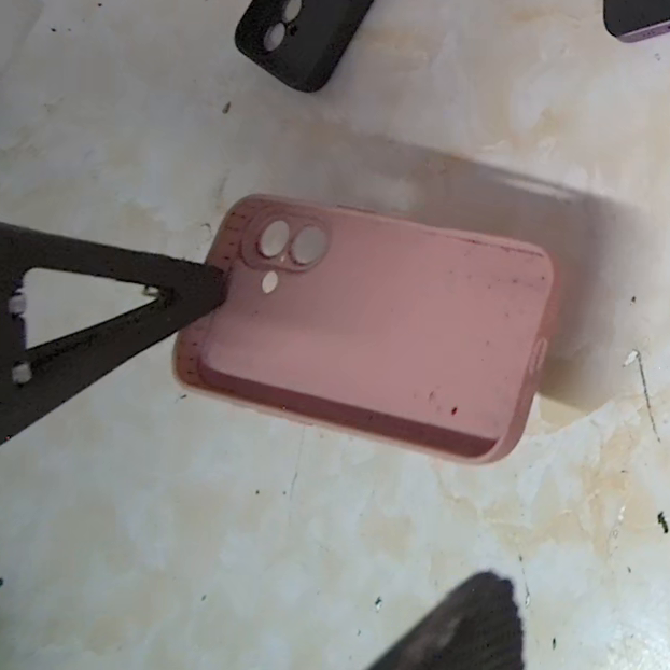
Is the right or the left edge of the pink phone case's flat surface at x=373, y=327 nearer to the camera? Right.
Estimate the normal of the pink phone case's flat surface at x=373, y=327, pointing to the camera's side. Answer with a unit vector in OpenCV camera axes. (-0.69, -0.15, -0.71)
